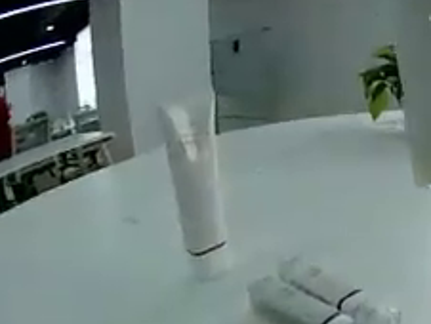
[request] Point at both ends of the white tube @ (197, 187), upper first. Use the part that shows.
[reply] (186, 98) and (212, 276)
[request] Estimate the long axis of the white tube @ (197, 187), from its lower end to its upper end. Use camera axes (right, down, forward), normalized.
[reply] [-0.14, -0.97, -0.19]
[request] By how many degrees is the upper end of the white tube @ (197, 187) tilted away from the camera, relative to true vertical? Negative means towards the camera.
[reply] 1
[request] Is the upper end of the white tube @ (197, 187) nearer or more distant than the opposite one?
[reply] nearer
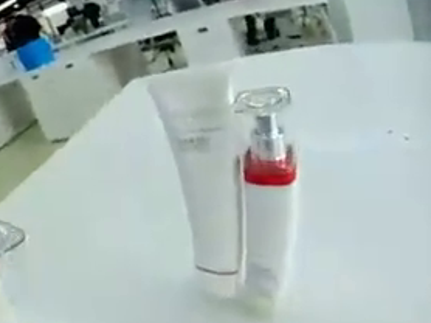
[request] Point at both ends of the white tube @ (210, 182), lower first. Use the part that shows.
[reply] (217, 297) and (184, 69)
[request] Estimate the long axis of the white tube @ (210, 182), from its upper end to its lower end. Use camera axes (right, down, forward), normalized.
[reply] [0.15, 0.89, 0.42]
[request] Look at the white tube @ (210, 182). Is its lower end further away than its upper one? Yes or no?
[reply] yes
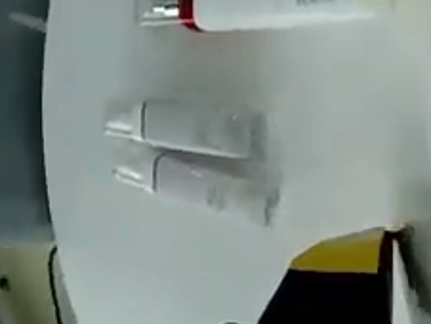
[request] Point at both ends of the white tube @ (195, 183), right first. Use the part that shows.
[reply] (276, 204) and (117, 156)
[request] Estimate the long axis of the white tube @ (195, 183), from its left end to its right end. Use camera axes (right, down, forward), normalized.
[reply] [0.88, 0.20, -0.43]
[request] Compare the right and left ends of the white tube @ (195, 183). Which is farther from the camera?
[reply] left
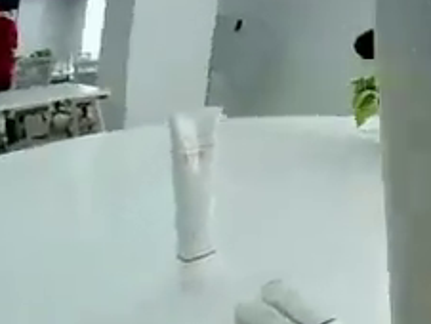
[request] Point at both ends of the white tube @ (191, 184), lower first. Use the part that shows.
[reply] (195, 261) and (192, 107)
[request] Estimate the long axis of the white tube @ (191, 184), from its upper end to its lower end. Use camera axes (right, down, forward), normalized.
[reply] [0.00, 0.97, 0.24]
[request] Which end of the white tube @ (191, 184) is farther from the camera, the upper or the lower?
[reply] lower
